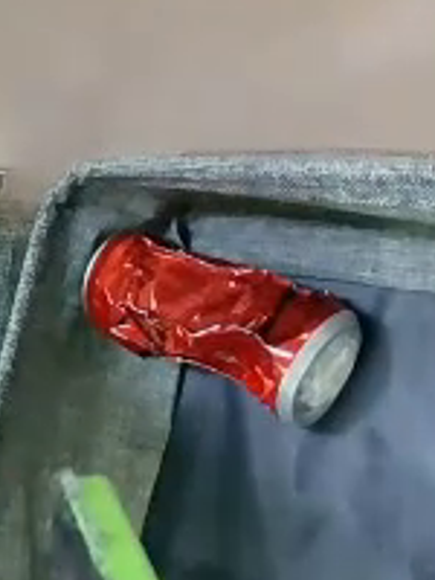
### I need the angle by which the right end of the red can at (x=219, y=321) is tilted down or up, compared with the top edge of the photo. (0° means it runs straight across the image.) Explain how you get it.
Ends: right (x=353, y=368); left (x=85, y=274)
Result: 19° down.

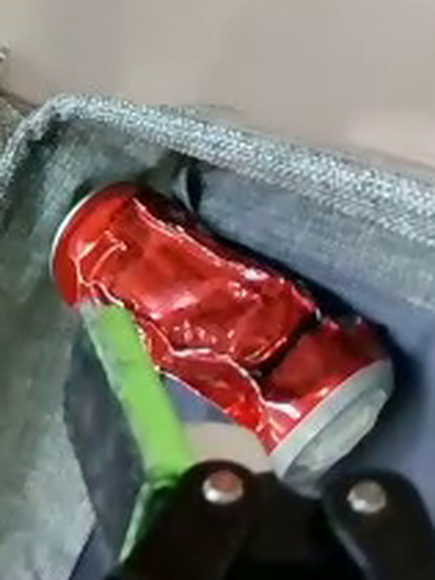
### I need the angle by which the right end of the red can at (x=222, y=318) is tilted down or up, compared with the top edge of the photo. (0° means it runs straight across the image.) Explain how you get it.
Ends: right (x=367, y=432); left (x=74, y=205)
Result: 38° down.

